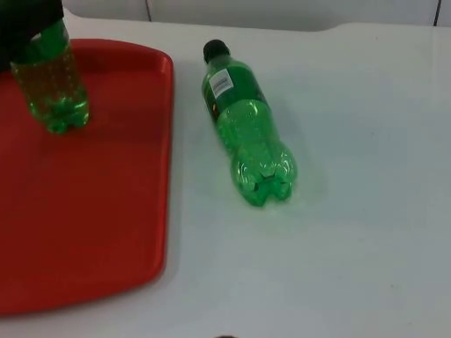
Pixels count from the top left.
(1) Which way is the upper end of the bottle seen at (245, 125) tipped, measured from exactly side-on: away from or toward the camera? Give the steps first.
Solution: Ends: upper (212, 40); lower (275, 203)
Axis, lower to upper (right, down, forward): x=-0.25, y=-0.74, z=0.63
Result: Away
